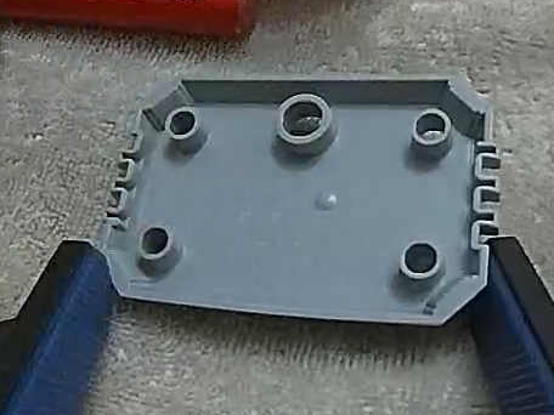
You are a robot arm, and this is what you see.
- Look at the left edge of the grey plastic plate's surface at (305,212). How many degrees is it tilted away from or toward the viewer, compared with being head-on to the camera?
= away from the viewer by 10 degrees
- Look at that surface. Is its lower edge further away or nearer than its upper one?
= nearer
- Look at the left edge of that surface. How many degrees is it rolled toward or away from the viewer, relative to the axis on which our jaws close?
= away from the viewer by 10 degrees
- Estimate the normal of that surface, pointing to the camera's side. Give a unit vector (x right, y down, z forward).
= x=-0.19, y=-0.45, z=-0.87
